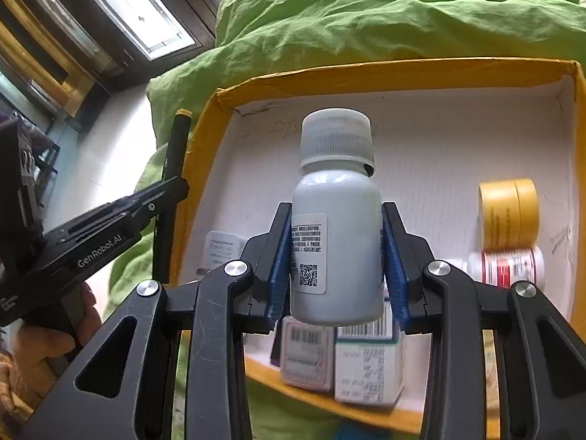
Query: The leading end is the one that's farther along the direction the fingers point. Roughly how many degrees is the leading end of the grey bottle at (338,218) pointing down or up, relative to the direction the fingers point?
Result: 50 degrees up
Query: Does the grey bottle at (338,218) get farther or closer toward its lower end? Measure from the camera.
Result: closer
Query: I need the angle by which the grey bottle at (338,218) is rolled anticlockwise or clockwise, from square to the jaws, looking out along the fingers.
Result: 0 degrees
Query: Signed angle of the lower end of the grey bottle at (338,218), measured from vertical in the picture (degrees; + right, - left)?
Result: 0
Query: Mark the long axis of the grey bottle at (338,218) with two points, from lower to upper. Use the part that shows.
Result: (338,326) and (337,108)
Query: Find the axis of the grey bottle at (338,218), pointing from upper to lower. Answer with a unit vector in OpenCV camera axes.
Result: (-0.04, 0.98, -0.17)
